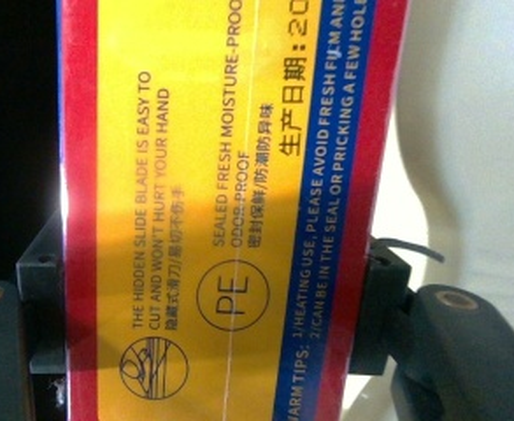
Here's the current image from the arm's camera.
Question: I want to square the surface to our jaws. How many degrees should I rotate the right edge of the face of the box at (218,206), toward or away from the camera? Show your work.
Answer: Normal (right, down, forward): x=0.24, y=0.24, z=-0.94
Line between the fingertips: x=0.96, y=0.01, z=0.26
Result: Turn it away from the camera by 1°

